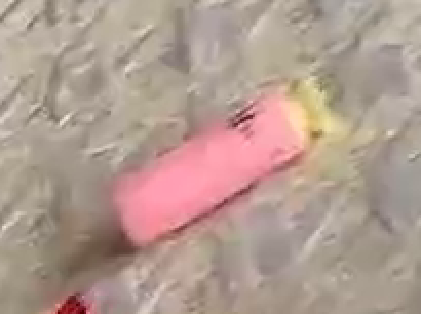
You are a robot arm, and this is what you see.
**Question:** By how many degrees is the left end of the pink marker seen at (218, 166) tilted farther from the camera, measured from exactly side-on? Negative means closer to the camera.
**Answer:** 3

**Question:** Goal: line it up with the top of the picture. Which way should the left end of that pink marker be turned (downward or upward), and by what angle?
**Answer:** turn it 31° upward

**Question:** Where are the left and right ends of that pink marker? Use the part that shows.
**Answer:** (110, 232) and (327, 101)

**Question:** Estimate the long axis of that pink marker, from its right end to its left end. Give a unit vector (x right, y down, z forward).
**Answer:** [-0.88, 0.48, 0.06]

